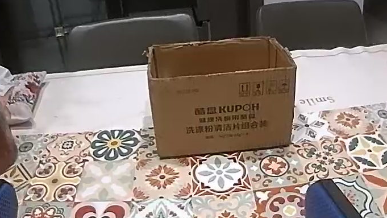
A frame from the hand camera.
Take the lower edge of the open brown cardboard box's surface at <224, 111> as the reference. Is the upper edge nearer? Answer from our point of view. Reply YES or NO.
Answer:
YES
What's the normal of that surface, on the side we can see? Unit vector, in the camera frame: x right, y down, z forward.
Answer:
(0.06, 0.53, -0.85)
